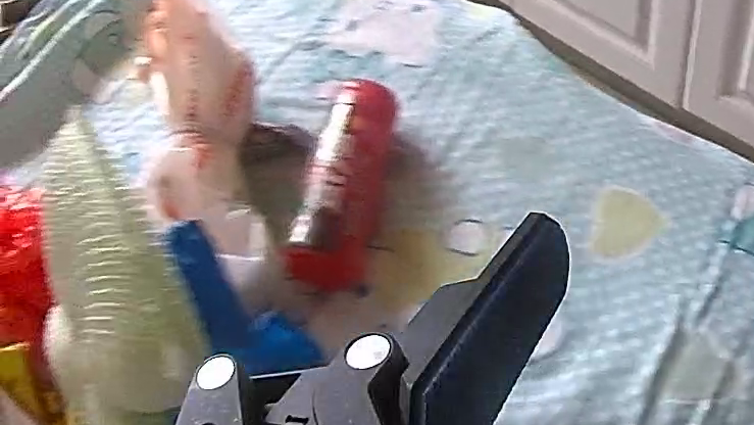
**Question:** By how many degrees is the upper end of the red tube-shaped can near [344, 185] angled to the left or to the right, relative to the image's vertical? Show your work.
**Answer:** Ends: upper [372, 81]; lower [323, 291]
Result: right by 13°

